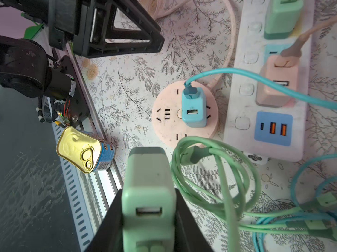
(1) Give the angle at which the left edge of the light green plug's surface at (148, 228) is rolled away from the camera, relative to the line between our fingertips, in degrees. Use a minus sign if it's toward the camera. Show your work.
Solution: Normal (right, down, forward): (0.13, 0.25, -0.96)
Line between the fingertips: (0.99, -0.01, 0.13)
Result: 0
